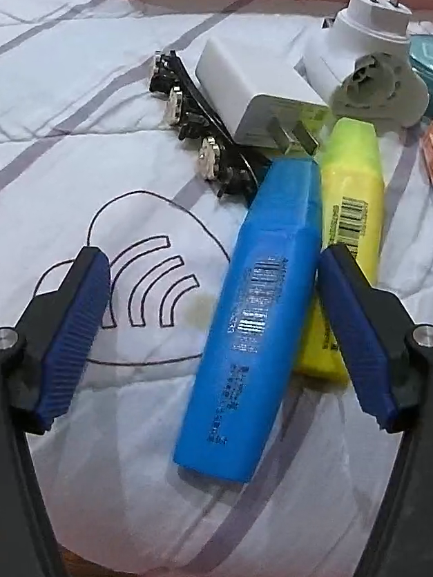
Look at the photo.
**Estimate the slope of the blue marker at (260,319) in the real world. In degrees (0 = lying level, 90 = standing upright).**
5°

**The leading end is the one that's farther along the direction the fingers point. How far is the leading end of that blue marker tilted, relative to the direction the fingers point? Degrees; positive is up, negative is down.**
34

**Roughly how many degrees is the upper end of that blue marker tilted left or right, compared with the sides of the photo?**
Right by 16°

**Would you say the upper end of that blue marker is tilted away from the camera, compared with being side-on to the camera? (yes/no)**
Yes

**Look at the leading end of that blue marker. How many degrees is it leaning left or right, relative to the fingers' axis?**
Right by 22°

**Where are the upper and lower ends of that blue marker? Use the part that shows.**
(302,157) and (208,475)

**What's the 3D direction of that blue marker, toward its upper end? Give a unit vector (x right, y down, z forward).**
[0.30, -0.89, 0.35]

